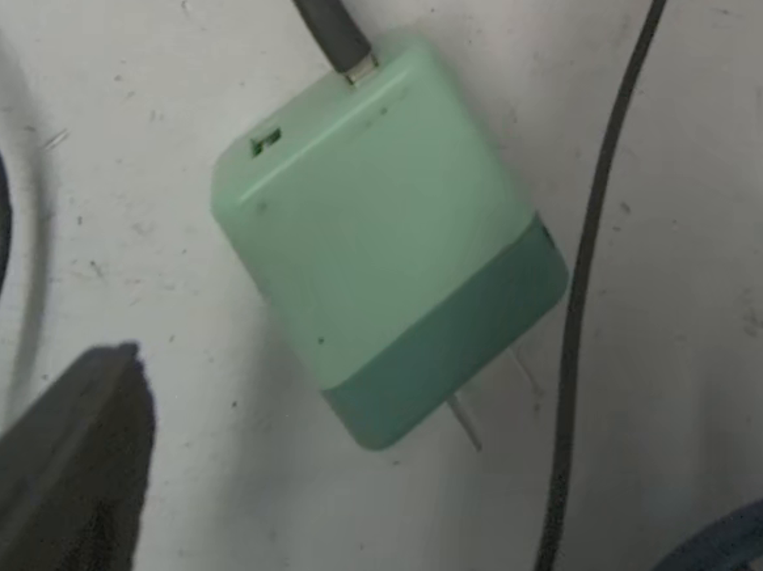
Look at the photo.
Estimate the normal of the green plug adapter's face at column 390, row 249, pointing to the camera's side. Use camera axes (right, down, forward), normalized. (0.16, 0.36, -0.92)
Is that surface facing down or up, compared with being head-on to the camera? Down.
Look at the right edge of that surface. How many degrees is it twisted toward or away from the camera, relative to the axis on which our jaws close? Away by 11 degrees.
